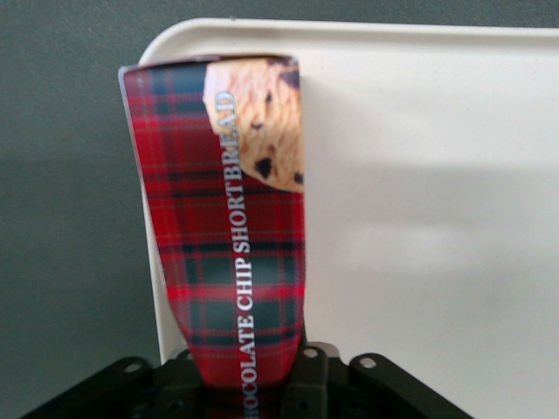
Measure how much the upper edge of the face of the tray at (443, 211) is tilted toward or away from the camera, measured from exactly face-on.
20 degrees toward
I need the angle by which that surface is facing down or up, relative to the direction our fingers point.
9 degrees down
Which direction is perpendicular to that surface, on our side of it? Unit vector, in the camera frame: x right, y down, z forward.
(0.00, 0.30, -0.95)
